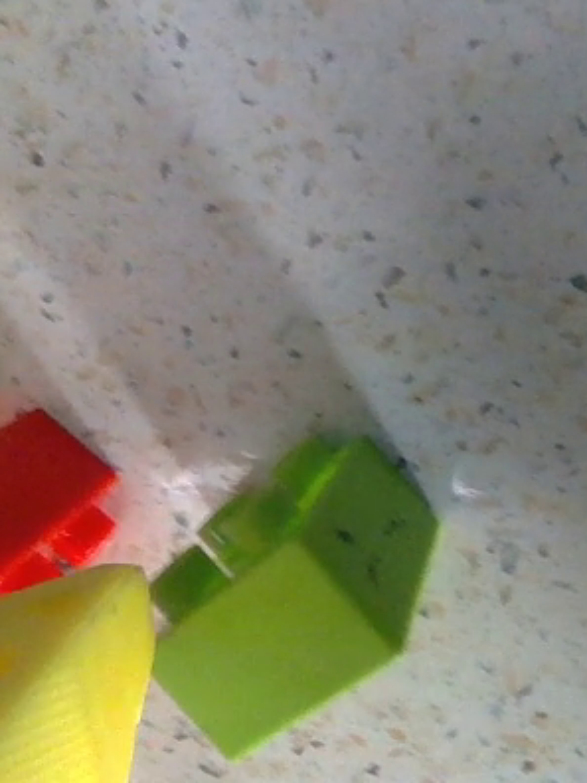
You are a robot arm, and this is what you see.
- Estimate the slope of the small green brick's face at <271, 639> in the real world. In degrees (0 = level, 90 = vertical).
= 3 degrees.
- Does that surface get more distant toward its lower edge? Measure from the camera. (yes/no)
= Yes.
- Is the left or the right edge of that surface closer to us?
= Right.
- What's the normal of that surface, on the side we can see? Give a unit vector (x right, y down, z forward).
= [-0.33, 0.36, -0.87]
